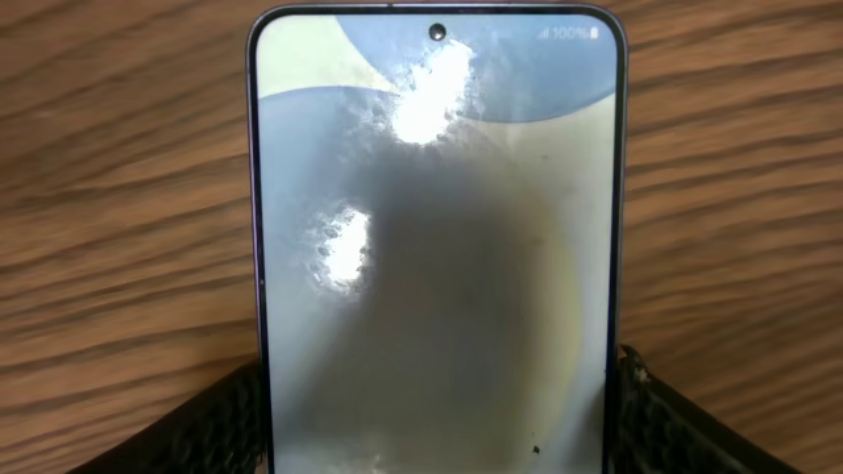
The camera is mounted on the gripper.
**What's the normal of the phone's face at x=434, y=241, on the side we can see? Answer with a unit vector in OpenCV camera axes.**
[0.00, 0.08, -1.00]

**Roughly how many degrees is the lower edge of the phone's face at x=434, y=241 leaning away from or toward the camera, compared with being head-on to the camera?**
away by 5 deg

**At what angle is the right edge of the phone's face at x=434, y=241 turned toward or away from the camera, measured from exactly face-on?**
away by 1 deg

